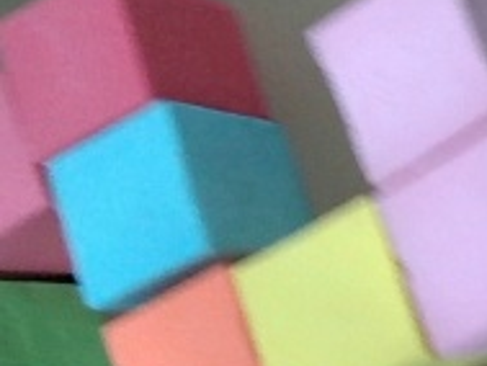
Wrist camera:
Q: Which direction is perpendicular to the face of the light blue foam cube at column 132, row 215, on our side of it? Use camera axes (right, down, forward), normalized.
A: (-0.67, -0.14, -0.72)
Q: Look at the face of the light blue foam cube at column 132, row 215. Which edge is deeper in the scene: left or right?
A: left
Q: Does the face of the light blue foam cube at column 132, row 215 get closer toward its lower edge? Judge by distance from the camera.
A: yes
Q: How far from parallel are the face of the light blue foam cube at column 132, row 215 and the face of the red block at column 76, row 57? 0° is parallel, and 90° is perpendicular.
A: 4 deg
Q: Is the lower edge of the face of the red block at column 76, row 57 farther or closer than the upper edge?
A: closer
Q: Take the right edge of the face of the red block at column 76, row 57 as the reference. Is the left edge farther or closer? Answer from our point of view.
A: farther
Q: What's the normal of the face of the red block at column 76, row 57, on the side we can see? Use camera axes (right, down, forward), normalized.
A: (-0.70, -0.09, -0.71)
